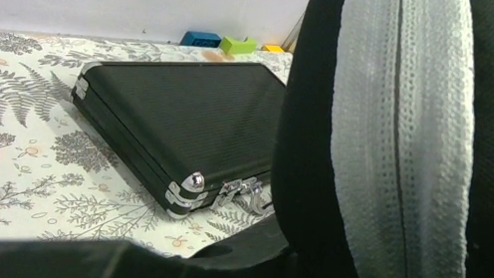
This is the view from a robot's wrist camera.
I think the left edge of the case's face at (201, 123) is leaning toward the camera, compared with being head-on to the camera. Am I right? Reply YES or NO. YES
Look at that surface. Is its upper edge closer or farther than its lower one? Farther.
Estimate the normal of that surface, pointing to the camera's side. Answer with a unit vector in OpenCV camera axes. [0.44, -0.70, -0.56]
